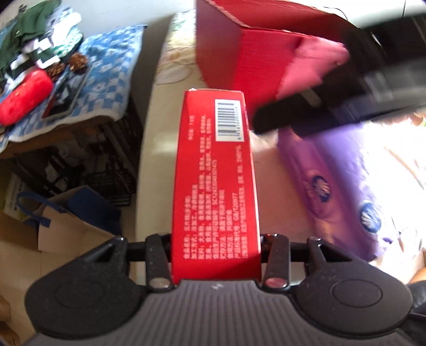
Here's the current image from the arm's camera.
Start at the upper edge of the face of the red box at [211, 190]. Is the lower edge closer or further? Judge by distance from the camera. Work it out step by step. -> Normal (right, down, forward): x=0.01, y=-0.38, z=-0.92
Result: closer
